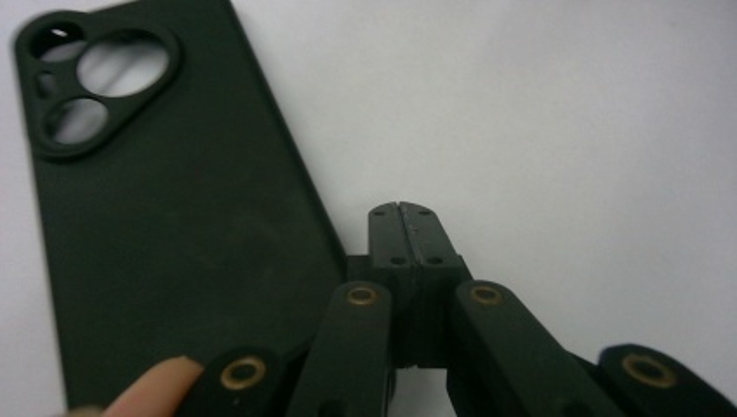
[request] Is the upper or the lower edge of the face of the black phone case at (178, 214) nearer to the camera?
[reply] the lower edge
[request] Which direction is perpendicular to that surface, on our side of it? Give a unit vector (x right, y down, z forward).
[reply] (0.01, -0.36, -0.93)
